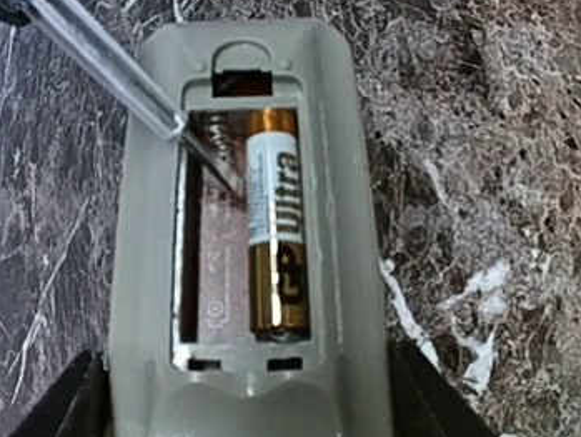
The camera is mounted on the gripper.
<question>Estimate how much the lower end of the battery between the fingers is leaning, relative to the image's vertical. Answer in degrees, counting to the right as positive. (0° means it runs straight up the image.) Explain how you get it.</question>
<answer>Ends: lower (280, 341); upper (270, 108)
Result: 2</answer>
